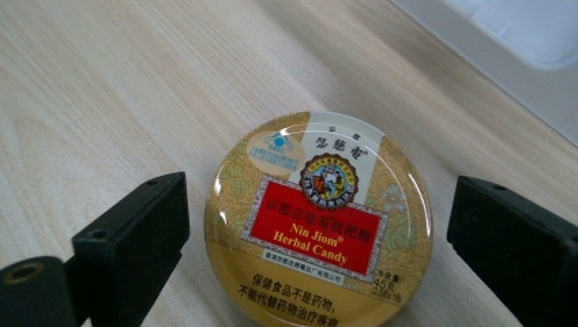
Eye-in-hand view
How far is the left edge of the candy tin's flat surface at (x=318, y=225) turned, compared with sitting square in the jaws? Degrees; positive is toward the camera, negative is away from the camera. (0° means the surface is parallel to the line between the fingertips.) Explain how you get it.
Normal (right, down, forward): x=-0.01, y=-0.26, z=-0.97
Line between the fingertips: x=1.00, y=0.01, z=0.01
Result: -1
